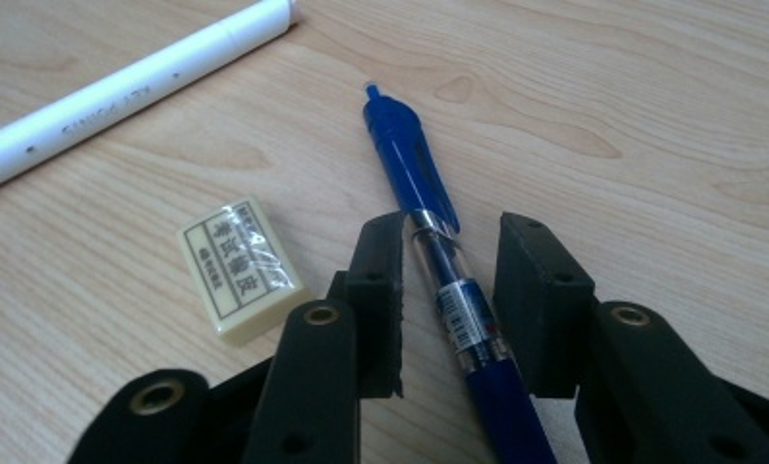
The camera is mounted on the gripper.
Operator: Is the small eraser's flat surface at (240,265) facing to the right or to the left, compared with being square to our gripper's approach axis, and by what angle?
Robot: left by 1°
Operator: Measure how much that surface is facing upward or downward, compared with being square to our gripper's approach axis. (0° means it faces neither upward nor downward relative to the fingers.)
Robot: up by 45°
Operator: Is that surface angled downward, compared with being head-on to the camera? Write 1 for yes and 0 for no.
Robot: 0
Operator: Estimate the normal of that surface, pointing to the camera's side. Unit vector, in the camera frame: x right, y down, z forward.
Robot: (-0.05, -0.46, -0.89)
